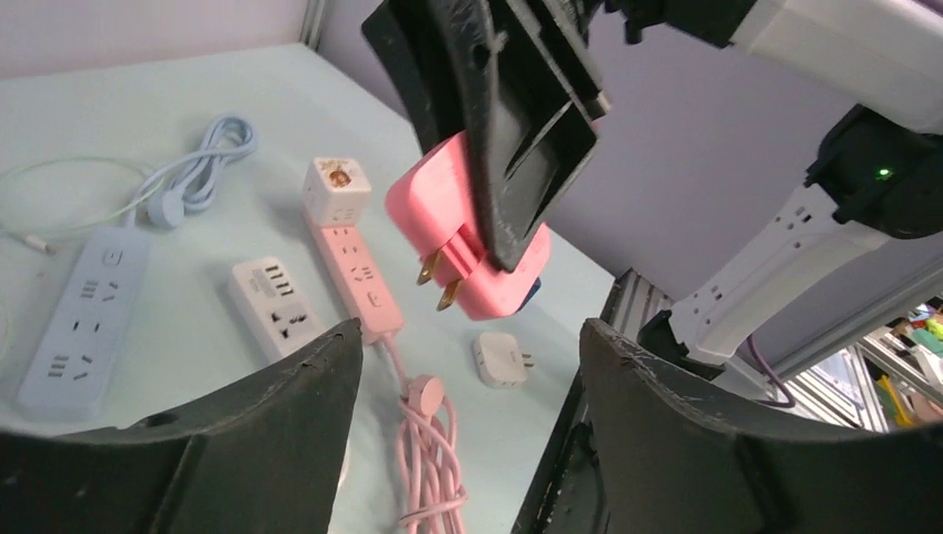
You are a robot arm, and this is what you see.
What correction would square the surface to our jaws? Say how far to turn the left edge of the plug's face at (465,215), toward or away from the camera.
Turn it 43 degrees away from the camera.
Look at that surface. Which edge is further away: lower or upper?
Upper.
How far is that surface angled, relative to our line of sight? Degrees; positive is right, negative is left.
44
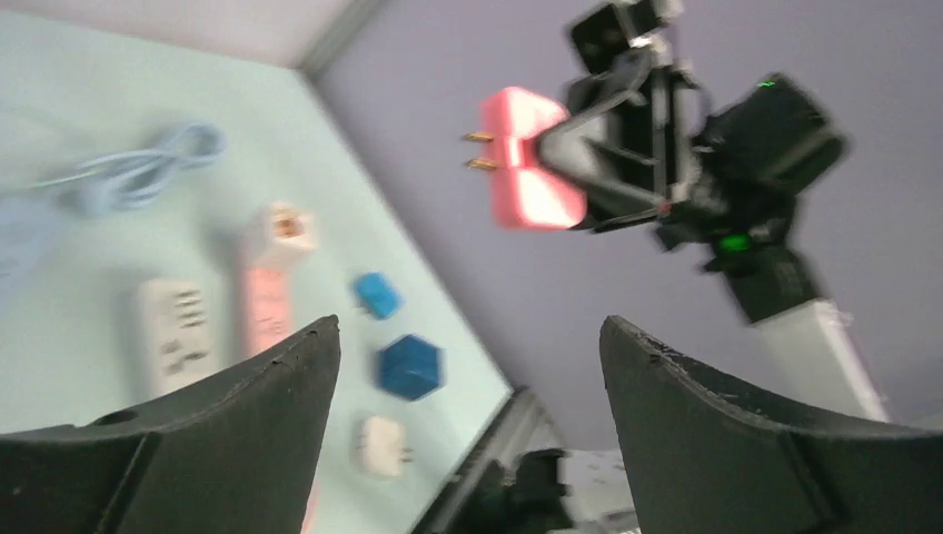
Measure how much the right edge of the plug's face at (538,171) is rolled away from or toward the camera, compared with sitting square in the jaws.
44 degrees away.
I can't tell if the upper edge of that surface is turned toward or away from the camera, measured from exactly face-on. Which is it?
Away.
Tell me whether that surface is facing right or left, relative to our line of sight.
Right.
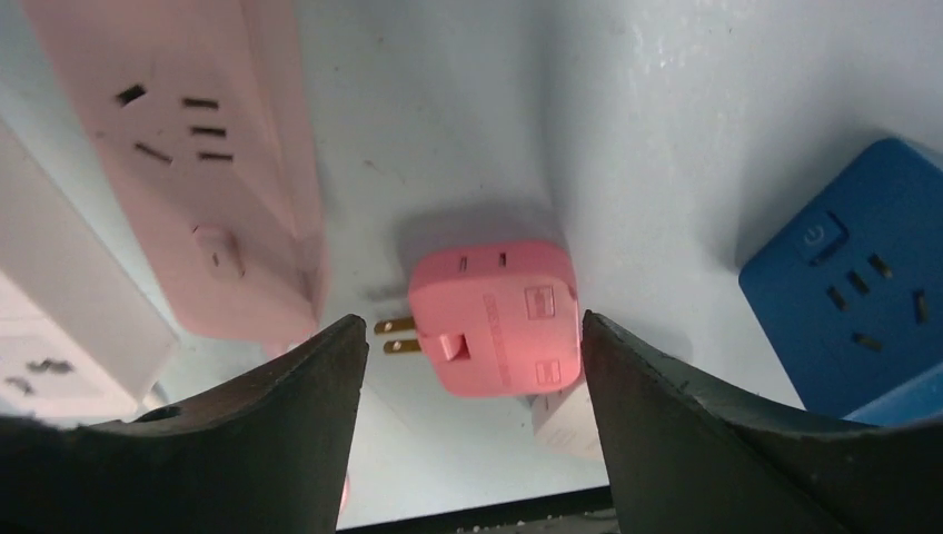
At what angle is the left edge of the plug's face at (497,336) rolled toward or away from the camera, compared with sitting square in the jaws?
2 degrees away.
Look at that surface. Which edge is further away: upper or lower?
Lower.
